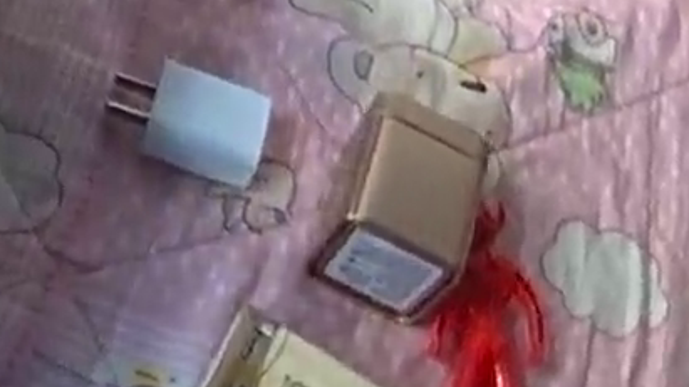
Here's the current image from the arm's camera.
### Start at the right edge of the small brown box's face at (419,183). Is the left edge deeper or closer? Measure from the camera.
closer

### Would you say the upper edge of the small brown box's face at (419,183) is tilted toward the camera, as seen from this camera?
nope

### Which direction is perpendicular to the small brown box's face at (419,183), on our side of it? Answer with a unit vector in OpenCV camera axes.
x=0.35, y=-0.42, z=-0.84

